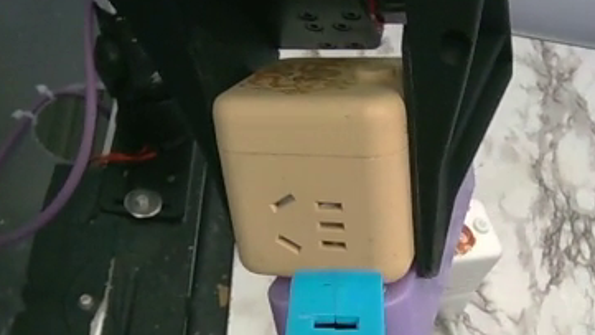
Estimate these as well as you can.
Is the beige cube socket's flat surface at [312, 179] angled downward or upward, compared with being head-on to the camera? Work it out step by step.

Normal (right, down, forward): x=-0.33, y=0.35, z=-0.88
Result: Downward.

